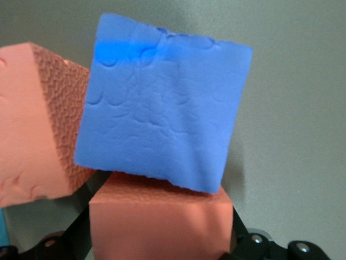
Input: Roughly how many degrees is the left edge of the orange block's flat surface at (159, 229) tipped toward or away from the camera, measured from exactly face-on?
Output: Away by 5°.
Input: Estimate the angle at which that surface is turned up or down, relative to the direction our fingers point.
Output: Down by 3°.
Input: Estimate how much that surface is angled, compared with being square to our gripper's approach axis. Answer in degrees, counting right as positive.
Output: -1
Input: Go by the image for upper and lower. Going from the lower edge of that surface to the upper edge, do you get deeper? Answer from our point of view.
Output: No.
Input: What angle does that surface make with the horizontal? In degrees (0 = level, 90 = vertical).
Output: 3°.
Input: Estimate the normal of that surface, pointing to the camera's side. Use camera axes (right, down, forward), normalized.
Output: [-0.01, 0.17, -0.99]
